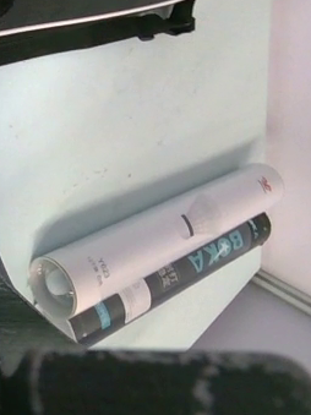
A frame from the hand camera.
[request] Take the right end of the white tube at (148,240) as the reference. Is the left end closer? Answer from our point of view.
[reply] yep
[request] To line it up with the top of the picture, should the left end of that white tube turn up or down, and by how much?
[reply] turn it 27 degrees up
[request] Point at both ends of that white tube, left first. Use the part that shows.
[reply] (34,297) and (278,174)
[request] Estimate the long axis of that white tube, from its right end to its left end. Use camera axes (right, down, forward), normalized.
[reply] x=-0.59, y=0.29, z=-0.76
